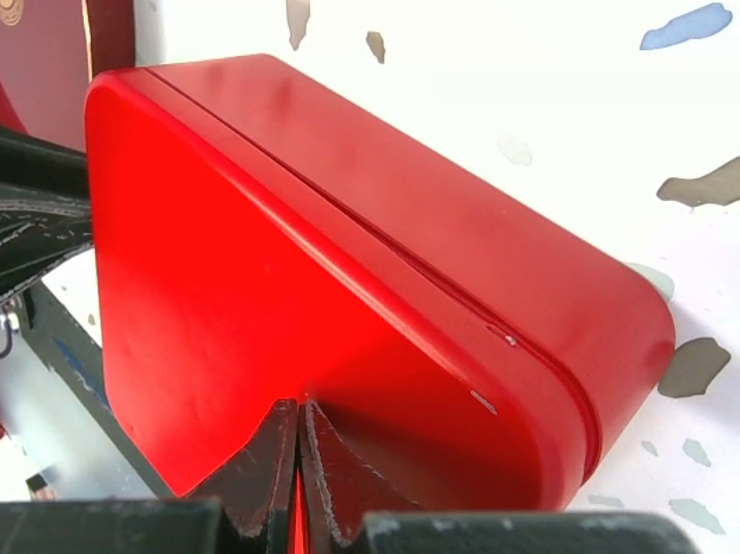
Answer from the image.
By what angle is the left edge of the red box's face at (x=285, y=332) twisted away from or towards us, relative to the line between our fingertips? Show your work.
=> Normal (right, down, forward): x=-0.66, y=0.28, z=-0.70
Line between the fingertips: x=0.99, y=0.01, z=0.12
Result: 47 deg away from us
